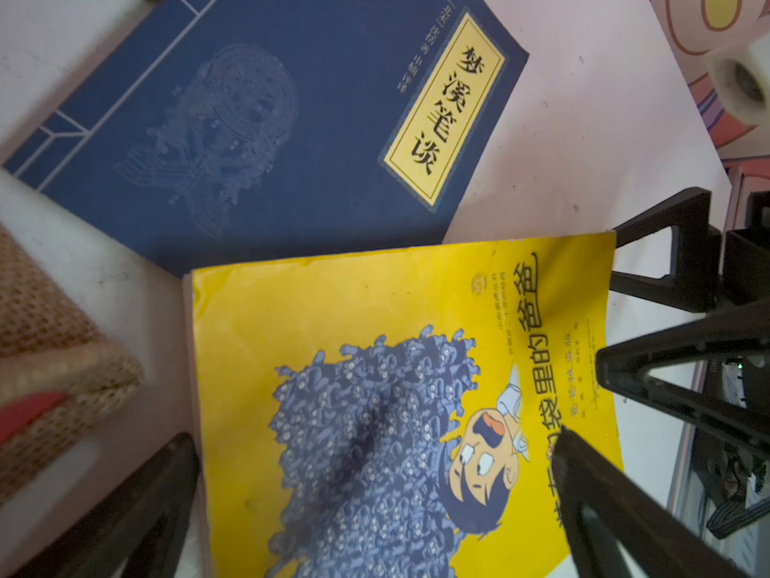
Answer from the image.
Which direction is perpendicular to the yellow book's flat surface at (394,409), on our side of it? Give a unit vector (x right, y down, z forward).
(0.55, 0.03, -0.83)

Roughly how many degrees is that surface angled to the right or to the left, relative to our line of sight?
To the right by 36 deg.

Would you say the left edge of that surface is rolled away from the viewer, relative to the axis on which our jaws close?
Nope.

